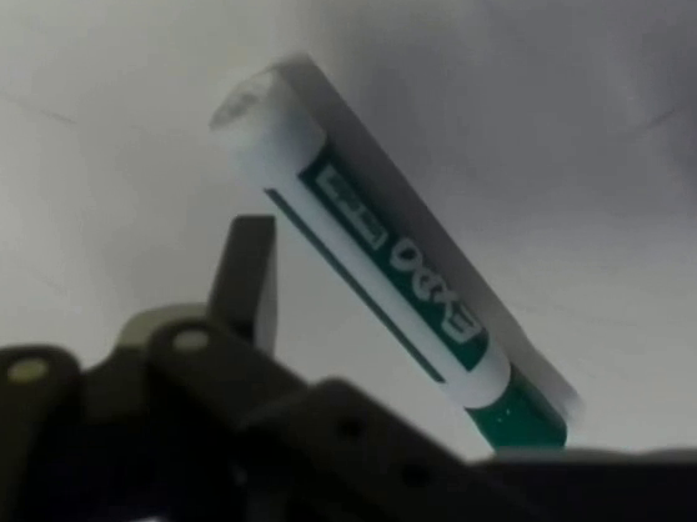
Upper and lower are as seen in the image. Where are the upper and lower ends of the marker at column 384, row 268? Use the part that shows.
column 231, row 92 and column 549, row 457
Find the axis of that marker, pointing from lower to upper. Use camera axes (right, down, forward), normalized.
x=-0.59, y=-0.65, z=-0.48
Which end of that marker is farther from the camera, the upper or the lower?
Lower.
